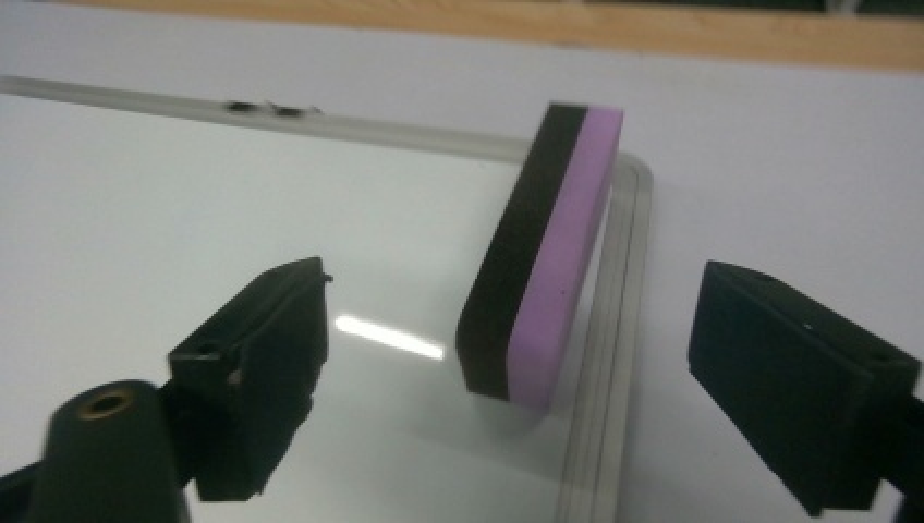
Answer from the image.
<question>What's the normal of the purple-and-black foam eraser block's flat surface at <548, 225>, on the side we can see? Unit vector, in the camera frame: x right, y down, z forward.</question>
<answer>[-0.11, -0.59, -0.80]</answer>
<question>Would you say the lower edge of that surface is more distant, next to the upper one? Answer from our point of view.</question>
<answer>no</answer>
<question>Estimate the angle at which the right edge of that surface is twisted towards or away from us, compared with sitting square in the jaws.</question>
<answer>towards by 7°</answer>
